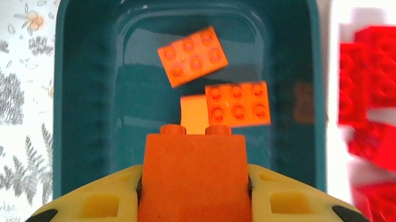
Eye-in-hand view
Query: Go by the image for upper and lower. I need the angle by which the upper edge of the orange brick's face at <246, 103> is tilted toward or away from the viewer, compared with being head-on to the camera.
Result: 2 deg toward.
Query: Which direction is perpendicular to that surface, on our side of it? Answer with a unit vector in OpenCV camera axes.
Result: [-0.03, 0.06, -1.00]
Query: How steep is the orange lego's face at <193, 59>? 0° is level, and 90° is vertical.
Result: 1 deg.
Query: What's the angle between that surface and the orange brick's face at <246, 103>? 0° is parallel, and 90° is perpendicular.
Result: 2 deg.
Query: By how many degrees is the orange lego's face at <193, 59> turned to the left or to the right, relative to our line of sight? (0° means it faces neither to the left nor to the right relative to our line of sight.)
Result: 1 deg left.
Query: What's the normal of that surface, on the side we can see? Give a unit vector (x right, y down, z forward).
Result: [0.00, 0.04, -1.00]
